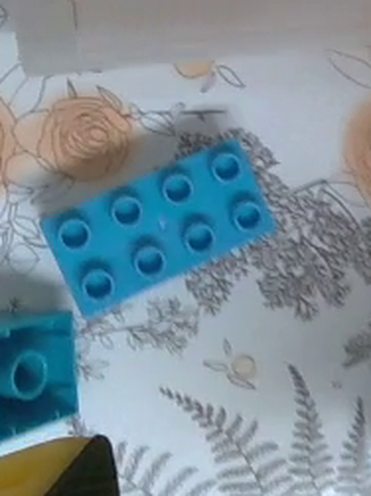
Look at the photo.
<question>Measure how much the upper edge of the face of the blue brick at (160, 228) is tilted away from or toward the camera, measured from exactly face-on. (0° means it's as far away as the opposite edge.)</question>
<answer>3 degrees toward the camera</answer>
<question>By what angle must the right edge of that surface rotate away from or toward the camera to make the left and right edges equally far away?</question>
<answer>Turn it 7 degrees toward the camera</answer>
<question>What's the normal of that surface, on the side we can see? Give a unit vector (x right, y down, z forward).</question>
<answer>[0.15, 0.07, -0.99]</answer>
